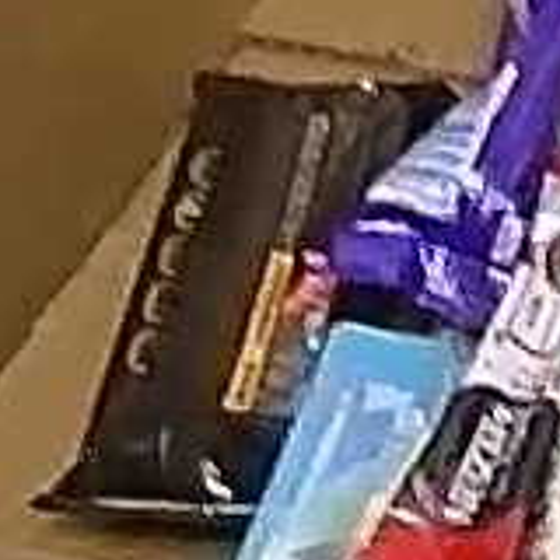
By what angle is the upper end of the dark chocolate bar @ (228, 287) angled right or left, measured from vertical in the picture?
Right by 21°.
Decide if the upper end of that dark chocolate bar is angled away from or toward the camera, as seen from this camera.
Away from the camera.
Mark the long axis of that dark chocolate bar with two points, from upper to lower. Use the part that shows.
(330, 26) and (132, 549)
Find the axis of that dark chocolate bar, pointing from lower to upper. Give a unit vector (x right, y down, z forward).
x=0.26, y=-0.71, z=0.65
